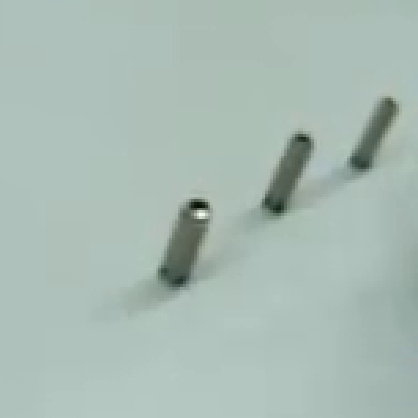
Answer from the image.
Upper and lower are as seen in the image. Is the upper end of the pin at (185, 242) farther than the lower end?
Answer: no
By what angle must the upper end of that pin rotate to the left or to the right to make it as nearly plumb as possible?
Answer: 0°
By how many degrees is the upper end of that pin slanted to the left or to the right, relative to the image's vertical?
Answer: to the right by 19°
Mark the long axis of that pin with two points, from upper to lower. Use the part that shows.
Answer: (200, 199) and (170, 284)
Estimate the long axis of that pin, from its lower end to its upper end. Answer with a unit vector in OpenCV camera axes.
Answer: [0.25, -0.68, -0.69]
